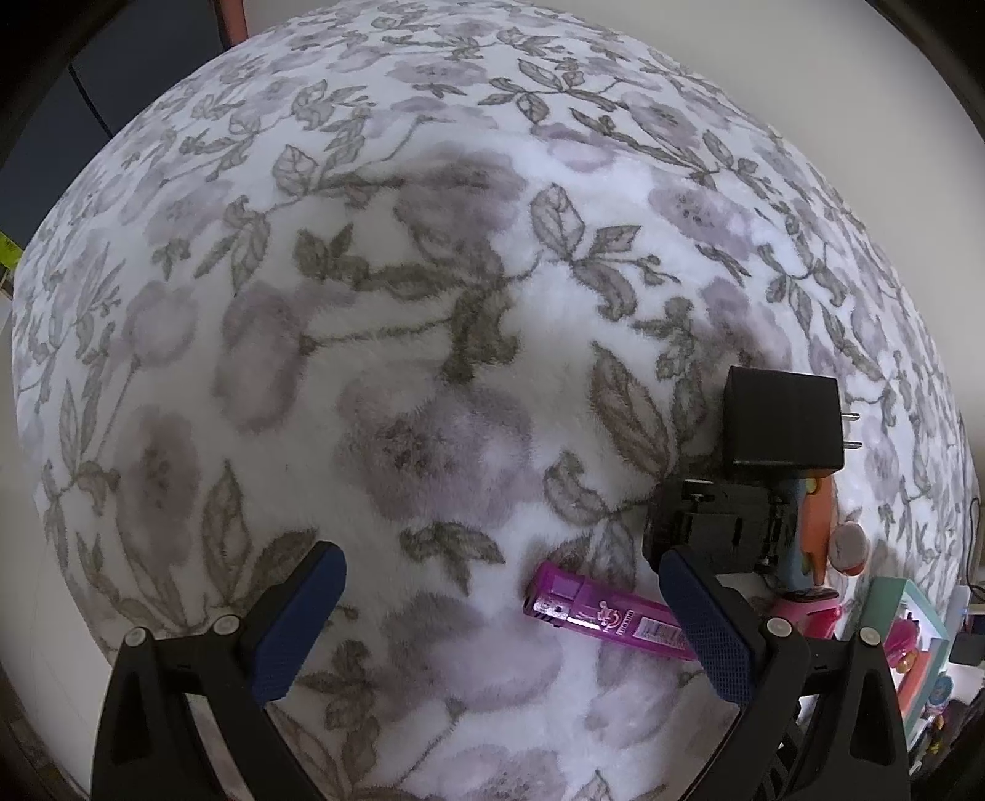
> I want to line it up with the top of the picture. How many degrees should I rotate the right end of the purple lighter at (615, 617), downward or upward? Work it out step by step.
Ends: right (702, 646); left (530, 583)
Result: Turn it 20 deg up
